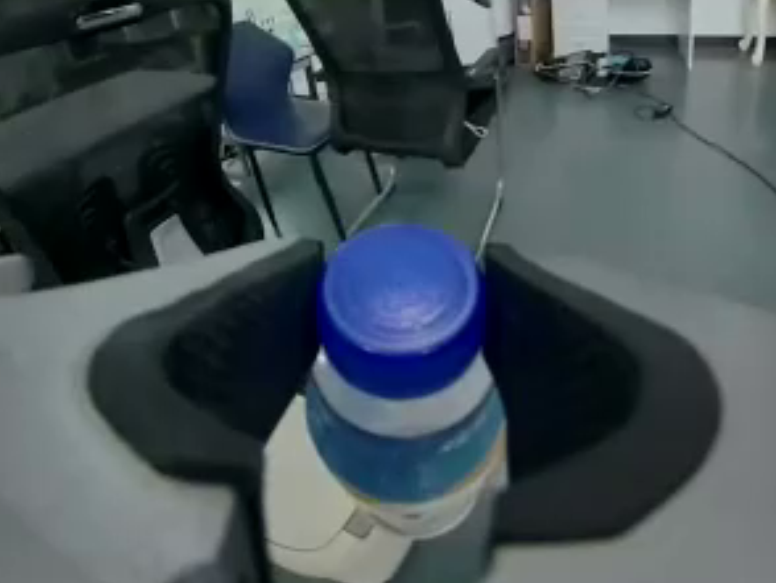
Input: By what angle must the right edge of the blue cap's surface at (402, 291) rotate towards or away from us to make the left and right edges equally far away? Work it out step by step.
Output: Normal (right, down, forward): [-0.03, -0.30, -0.95]
Result: 0°
